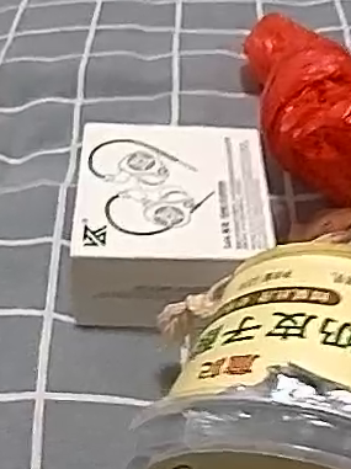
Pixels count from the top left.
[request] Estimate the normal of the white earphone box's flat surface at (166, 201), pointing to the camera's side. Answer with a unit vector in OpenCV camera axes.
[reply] [0.05, -0.68, -0.73]
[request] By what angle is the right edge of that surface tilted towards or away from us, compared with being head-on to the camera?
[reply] away from us by 3°
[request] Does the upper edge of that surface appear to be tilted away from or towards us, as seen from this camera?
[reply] away from us
